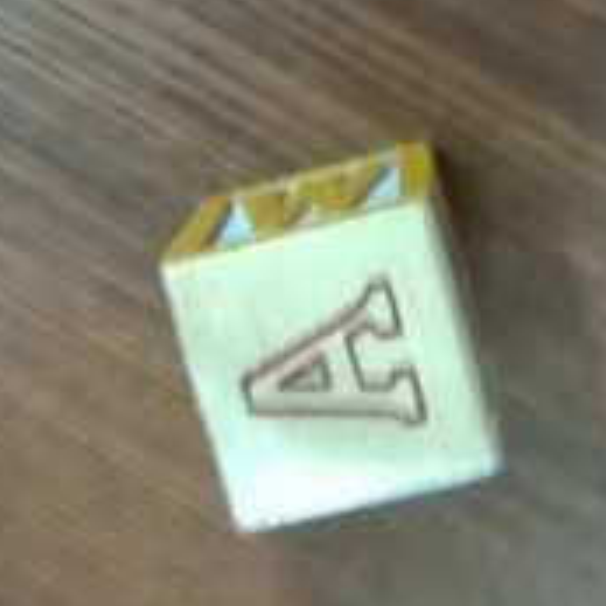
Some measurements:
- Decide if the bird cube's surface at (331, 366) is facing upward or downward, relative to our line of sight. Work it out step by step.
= Normal (right, down, forward): x=-0.12, y=0.28, z=-0.95
Result: Down
